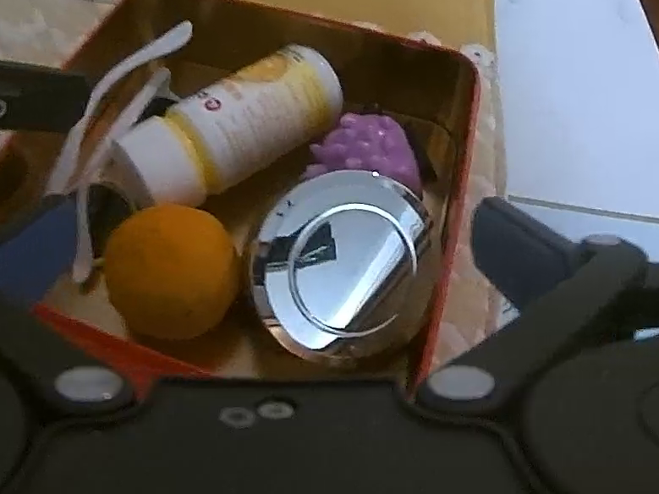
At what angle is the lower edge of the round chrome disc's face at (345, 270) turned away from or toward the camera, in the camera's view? 3° away.
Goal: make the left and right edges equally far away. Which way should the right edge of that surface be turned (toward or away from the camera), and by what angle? Turn it 11° toward the camera.
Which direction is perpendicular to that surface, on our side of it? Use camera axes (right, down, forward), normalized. (0.16, 0.02, -0.99)
